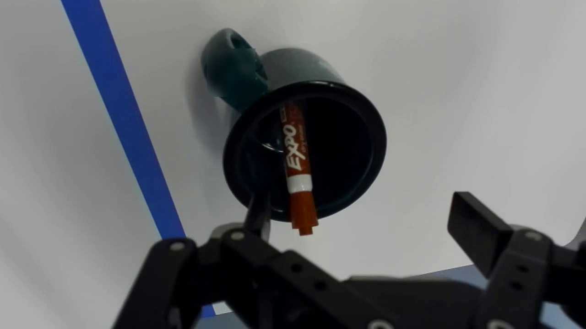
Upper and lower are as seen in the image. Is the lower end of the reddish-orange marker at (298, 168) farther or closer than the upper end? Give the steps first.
Ends: lower (304, 235); upper (291, 102)
Axis, upper to lower (right, down, forward): [0.09, 0.98, -0.19]
Result: Closer.
